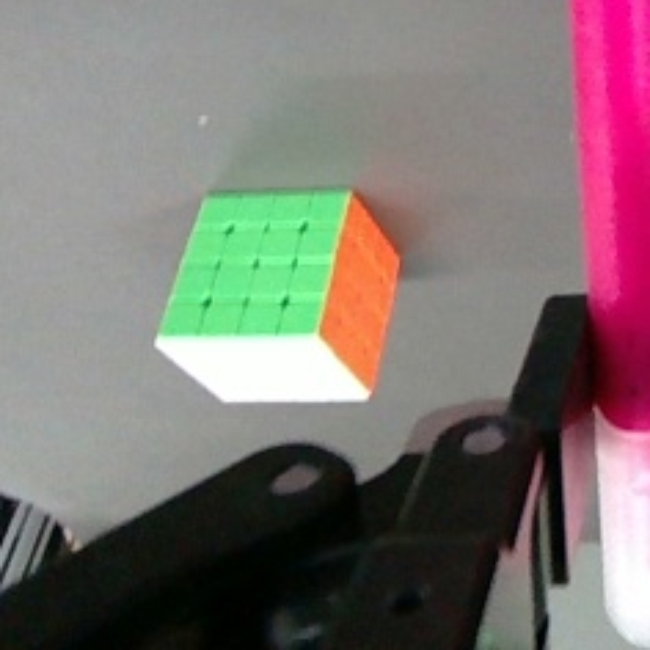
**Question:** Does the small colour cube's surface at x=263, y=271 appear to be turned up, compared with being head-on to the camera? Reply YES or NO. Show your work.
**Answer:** Normal (right, down, forward): x=-0.37, y=-0.40, z=-0.84
Result: YES

